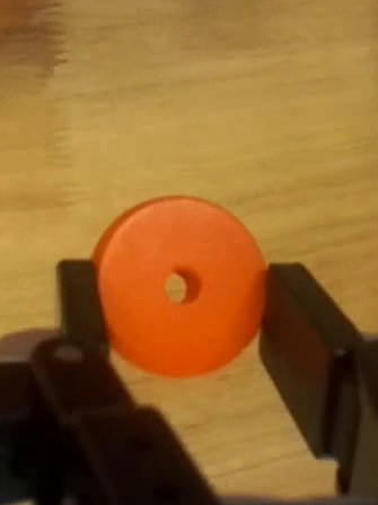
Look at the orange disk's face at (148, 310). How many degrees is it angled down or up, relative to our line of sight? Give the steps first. Normal (right, down, forward): [0.27, -0.07, -0.96]
Result: 0 degrees
